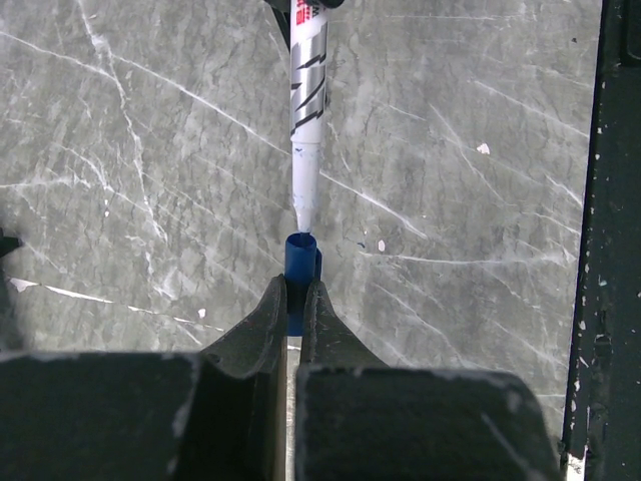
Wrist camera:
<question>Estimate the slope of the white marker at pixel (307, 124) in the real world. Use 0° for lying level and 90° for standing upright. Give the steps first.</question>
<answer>Ends: lower (305, 232); upper (310, 0)
Axis, upper to lower (right, down, forward): x=-0.03, y=0.90, z=0.43
Up: x=-0.14, y=-0.23, z=-0.96
Result: 38°</answer>
